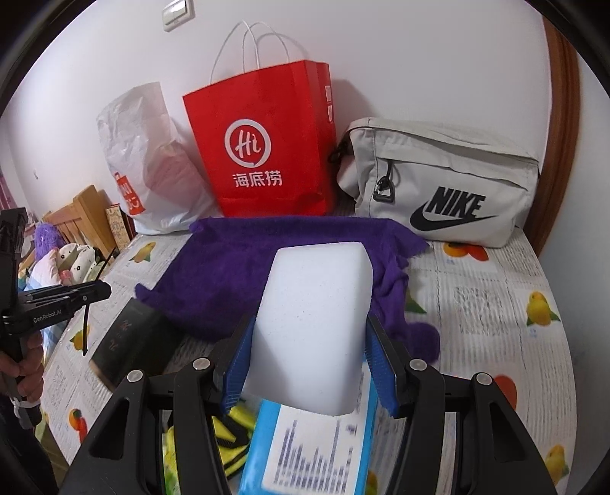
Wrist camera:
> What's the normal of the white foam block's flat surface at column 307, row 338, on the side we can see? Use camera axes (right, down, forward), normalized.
(-0.29, -0.50, -0.82)
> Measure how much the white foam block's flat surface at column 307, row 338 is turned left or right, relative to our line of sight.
Left by 17°.
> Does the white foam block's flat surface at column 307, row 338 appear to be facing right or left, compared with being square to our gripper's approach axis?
Left.
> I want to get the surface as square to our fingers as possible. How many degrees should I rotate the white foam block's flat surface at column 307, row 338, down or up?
Turn it down by 43°.
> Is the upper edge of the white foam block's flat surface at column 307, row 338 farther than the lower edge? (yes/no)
Yes.
